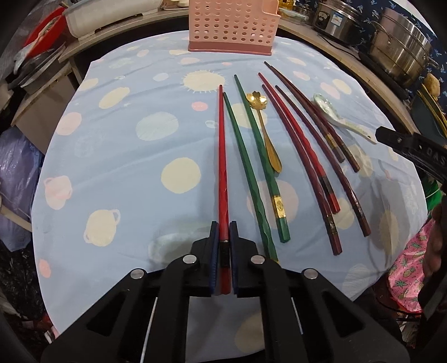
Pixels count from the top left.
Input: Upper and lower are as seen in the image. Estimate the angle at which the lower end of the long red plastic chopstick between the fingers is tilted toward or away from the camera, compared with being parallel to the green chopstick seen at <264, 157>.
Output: 5° toward the camera
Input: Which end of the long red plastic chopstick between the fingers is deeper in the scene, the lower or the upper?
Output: The upper end
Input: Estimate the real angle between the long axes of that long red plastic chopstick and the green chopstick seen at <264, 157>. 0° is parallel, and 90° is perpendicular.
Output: 8°
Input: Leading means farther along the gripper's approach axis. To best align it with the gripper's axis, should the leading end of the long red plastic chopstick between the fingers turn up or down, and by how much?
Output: Turn it 44° down
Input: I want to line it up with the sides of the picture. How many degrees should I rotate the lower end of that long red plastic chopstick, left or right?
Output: Turn it 1° left
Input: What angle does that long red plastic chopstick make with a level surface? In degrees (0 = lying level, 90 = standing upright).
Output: 5°
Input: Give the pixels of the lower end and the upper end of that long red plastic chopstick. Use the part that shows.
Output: <225, 294> and <220, 85>
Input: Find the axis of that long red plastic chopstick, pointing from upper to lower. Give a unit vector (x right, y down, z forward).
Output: x=0.02, y=0.86, z=-0.51
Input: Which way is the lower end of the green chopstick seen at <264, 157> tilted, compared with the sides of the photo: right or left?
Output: Right
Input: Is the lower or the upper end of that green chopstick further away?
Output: The upper end
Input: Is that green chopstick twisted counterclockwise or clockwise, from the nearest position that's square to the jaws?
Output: Counterclockwise
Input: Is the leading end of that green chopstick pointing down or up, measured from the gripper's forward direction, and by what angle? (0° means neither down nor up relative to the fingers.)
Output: 48° up
